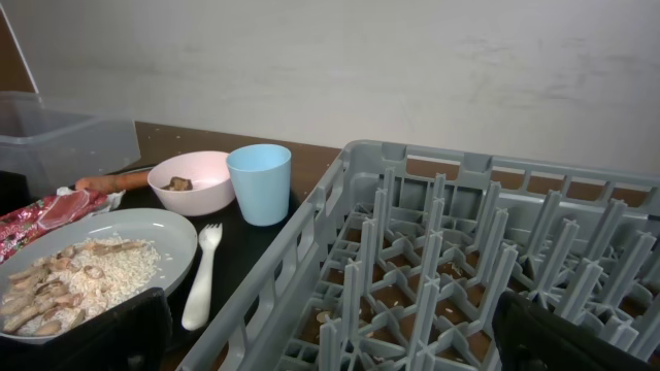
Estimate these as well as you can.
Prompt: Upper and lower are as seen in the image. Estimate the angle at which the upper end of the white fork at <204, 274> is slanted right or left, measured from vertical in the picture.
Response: right by 10 deg

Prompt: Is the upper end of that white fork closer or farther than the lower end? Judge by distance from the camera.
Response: farther

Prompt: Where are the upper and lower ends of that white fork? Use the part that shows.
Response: <213, 222> and <194, 330>

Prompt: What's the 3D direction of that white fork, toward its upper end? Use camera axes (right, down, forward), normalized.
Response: x=-0.19, y=-0.50, z=0.85

